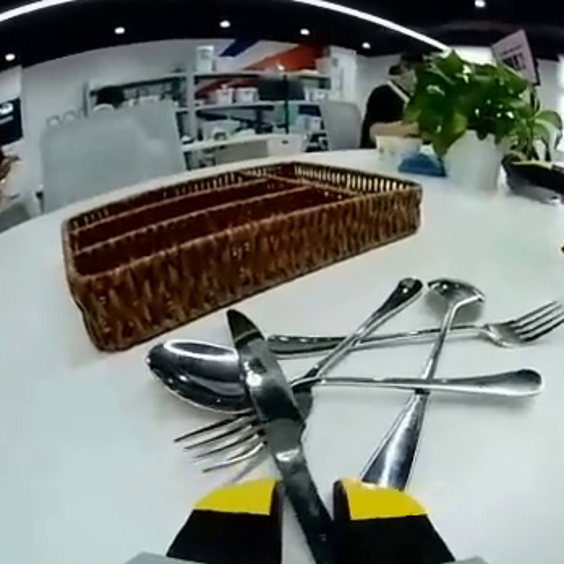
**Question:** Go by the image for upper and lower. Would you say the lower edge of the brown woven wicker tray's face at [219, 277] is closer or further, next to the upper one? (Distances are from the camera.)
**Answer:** further

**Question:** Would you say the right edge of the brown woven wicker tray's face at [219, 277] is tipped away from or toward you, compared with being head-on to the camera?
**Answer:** away

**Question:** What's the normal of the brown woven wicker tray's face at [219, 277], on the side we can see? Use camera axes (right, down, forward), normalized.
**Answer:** [0.59, 0.31, -0.74]

